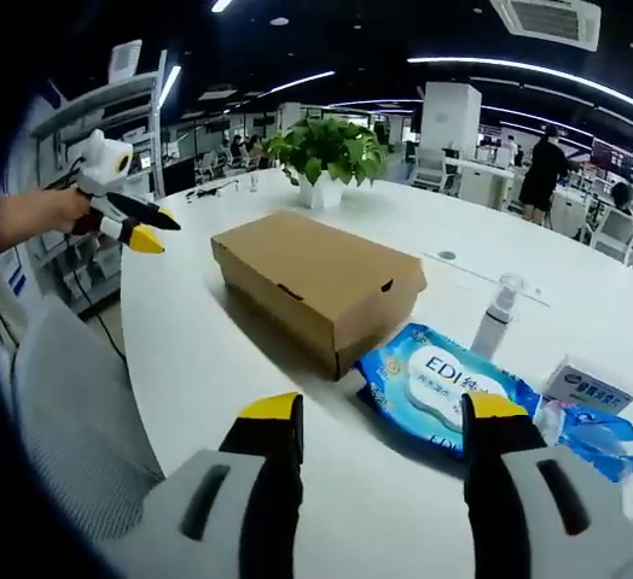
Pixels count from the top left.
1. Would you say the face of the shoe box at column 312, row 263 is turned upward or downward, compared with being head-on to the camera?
Up.
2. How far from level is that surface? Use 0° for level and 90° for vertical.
0°.
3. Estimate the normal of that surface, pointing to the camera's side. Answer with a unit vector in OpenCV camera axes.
x=-0.08, y=-0.82, z=-0.57
